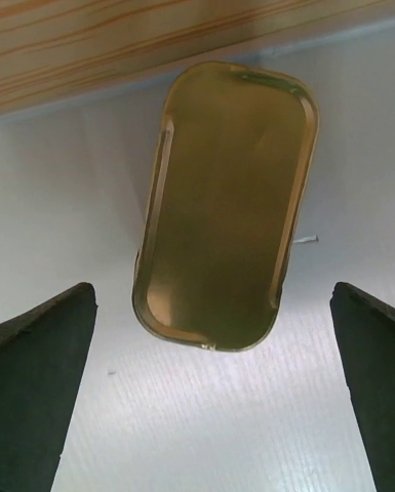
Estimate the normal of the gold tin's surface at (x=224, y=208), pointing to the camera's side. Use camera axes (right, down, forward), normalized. [-0.11, 0.15, -0.98]
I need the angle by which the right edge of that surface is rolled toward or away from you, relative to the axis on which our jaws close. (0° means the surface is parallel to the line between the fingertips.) 4° toward.
